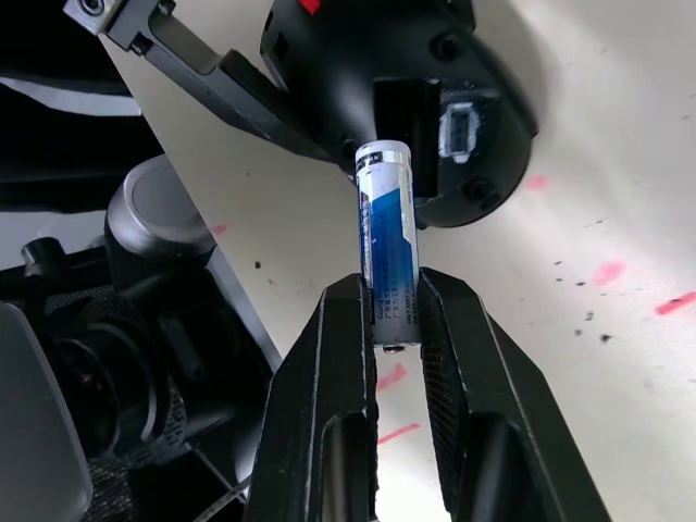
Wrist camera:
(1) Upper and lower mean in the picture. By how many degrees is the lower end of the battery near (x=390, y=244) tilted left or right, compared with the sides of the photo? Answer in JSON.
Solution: {"direction": "right", "degrees": 3}
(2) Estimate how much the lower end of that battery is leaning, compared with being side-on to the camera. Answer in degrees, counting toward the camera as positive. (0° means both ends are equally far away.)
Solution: 15
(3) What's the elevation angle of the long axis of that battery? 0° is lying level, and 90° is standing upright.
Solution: 18 degrees.
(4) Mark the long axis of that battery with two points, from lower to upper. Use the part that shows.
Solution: (x=395, y=347) and (x=384, y=140)
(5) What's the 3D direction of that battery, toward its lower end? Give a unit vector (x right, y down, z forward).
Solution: x=0.03, y=0.98, z=-0.21
